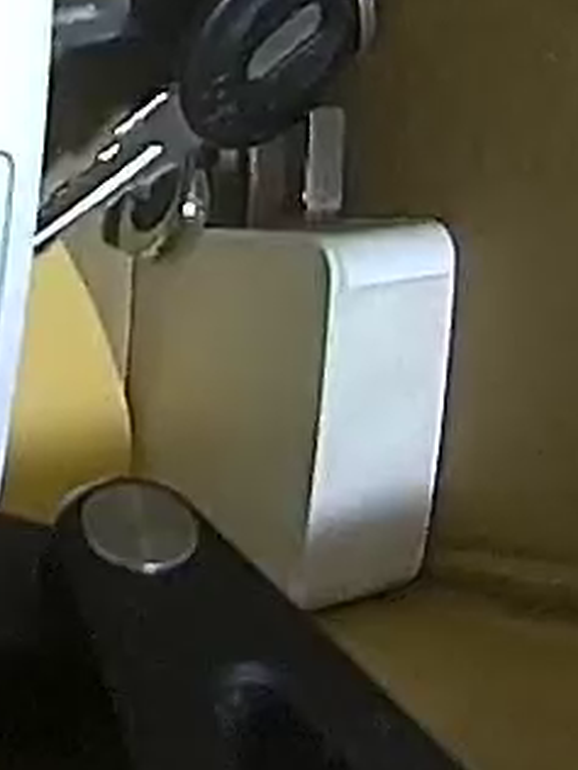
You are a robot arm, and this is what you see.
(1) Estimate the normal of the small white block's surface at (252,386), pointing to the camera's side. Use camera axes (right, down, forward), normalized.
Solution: [-0.70, 0.11, -0.71]
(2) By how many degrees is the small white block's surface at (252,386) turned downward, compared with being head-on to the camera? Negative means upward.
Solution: 9
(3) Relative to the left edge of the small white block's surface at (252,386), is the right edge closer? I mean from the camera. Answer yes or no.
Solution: yes
